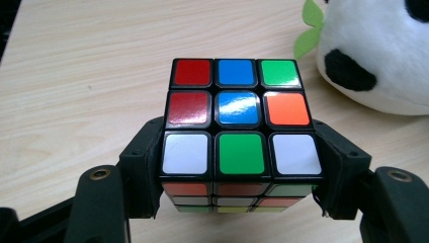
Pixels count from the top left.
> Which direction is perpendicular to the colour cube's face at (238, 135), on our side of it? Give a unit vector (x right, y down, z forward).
(0.01, -0.48, -0.88)
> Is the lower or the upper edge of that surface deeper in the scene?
upper
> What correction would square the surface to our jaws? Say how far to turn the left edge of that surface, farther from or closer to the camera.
turn it 1° farther from the camera
